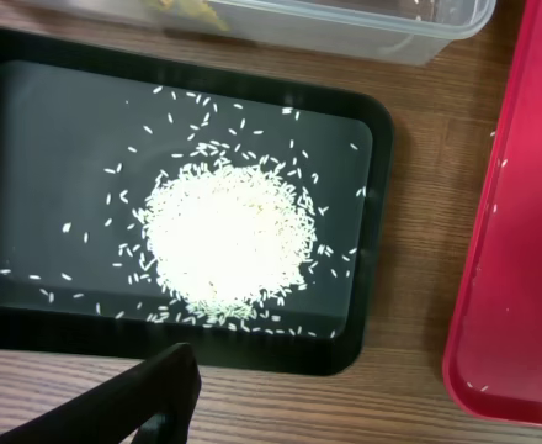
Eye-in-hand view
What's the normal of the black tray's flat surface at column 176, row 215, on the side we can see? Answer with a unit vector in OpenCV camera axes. x=-0.16, y=0.11, z=-0.98
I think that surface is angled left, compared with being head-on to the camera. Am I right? yes
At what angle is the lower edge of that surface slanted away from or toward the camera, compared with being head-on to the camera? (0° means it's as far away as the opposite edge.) 6 degrees away from the camera
